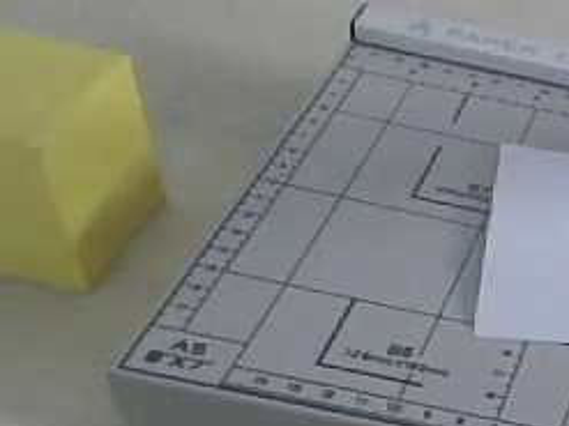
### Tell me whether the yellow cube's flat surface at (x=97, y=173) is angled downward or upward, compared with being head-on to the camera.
down

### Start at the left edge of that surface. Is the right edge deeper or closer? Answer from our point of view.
deeper

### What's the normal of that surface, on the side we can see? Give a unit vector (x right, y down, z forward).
[0.90, 0.10, -0.42]

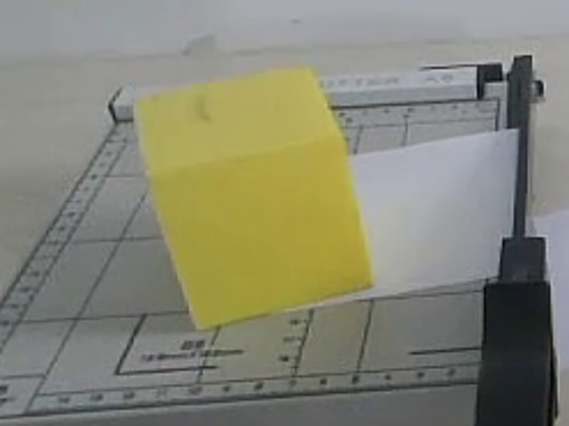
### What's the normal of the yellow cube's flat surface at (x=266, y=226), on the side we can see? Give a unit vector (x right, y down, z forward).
[0.14, 0.47, -0.87]

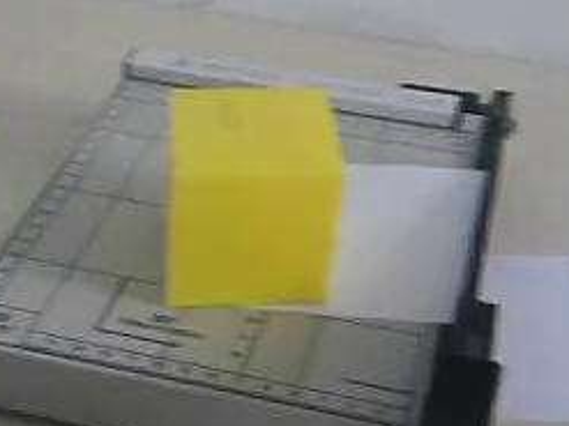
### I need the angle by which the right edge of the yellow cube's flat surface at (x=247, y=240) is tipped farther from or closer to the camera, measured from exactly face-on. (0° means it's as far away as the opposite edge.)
5° farther

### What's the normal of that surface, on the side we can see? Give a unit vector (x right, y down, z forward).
[0.09, 0.58, -0.81]

